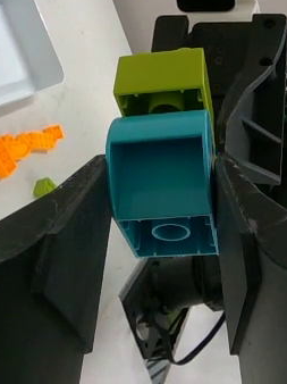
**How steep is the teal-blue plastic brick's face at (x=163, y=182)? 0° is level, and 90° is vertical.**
78 degrees.

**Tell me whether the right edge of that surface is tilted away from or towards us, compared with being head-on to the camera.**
Towards.

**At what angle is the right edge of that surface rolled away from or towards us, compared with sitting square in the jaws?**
6 degrees towards.

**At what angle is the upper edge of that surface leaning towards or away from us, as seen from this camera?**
8 degrees away.

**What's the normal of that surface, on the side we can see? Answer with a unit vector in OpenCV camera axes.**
[-0.20, -0.11, -0.97]

